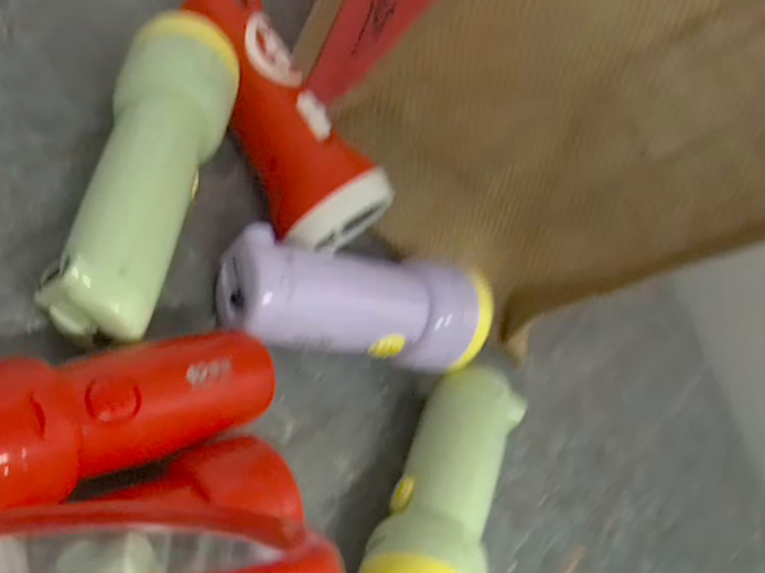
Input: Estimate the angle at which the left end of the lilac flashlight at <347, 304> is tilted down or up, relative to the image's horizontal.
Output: 12° up
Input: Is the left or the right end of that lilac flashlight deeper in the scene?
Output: right
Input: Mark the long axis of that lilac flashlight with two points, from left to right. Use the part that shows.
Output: <218, 278> and <488, 333>
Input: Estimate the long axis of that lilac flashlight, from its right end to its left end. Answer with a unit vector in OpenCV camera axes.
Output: x=-0.72, y=-0.18, z=-0.67
